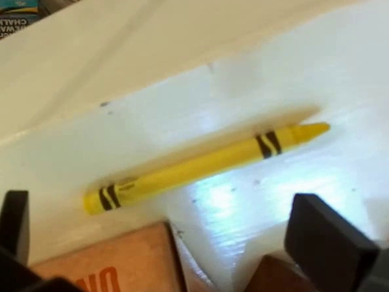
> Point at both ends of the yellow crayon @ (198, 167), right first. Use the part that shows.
(328, 123) and (83, 206)
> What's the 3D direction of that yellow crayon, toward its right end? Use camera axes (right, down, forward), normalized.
[0.94, -0.34, -0.04]
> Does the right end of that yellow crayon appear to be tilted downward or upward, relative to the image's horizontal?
up
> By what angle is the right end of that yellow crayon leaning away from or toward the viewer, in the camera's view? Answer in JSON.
{"direction": "toward", "degrees": 3}
